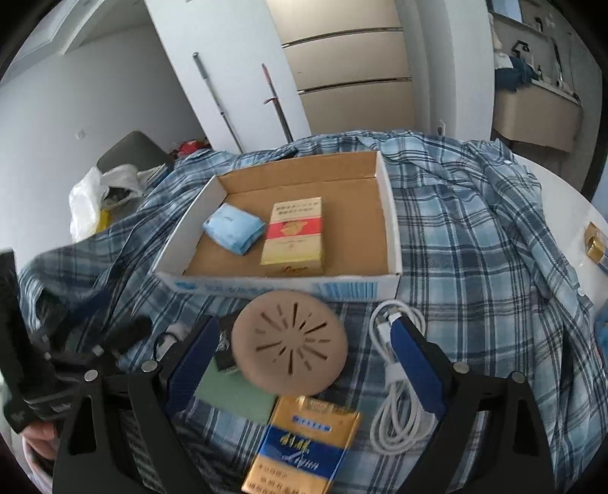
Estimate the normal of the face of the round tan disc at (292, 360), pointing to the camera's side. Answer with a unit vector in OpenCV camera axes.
[0.21, -0.67, -0.71]
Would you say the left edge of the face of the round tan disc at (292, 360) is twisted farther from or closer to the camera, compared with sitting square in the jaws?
closer
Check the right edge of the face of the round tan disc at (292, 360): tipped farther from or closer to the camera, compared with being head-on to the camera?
farther
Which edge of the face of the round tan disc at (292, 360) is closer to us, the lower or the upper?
lower
